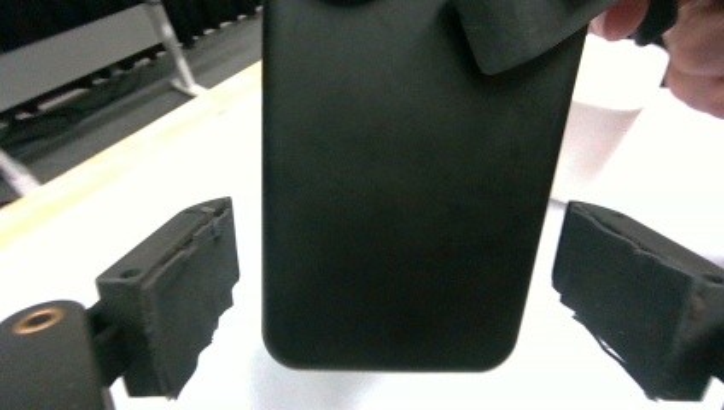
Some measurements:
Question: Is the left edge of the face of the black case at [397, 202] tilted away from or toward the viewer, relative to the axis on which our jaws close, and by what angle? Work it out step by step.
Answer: Normal (right, down, forward): [0.02, 0.28, -0.96]
Line between the fingertips: [1.00, 0.00, 0.00]
Result: 1° toward

